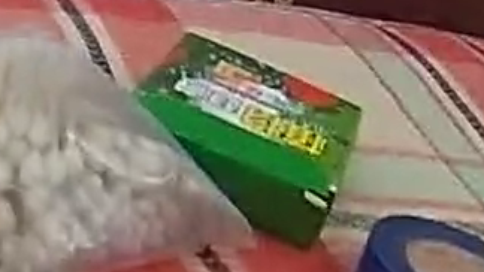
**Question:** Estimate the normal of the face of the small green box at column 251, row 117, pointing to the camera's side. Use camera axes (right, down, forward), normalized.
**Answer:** [0.29, -0.86, -0.42]

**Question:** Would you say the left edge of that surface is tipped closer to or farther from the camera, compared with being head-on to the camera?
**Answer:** Closer to the camera.

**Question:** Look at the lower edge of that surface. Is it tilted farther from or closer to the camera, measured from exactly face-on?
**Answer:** Closer to the camera.

